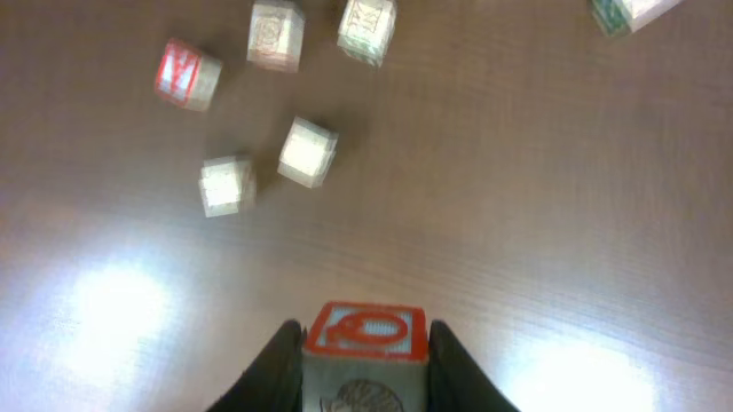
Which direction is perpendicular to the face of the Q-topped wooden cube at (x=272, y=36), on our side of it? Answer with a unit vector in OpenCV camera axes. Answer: x=-0.14, y=0.16, z=-0.98
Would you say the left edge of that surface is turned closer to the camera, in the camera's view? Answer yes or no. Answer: No
